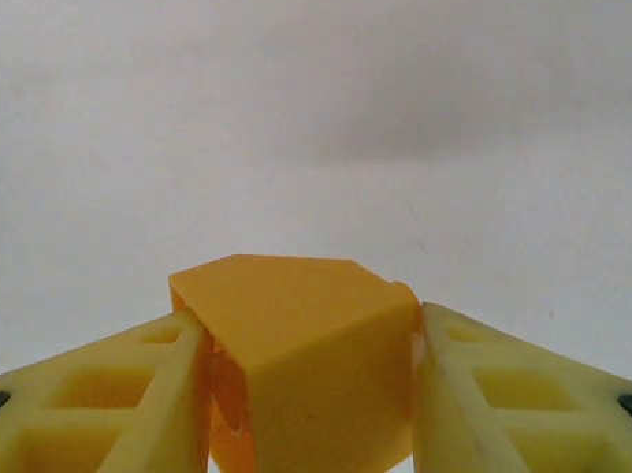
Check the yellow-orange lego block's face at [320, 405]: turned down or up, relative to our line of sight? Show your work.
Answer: Normal (right, down, forward): x=0.52, y=0.25, z=-0.82
Result: down
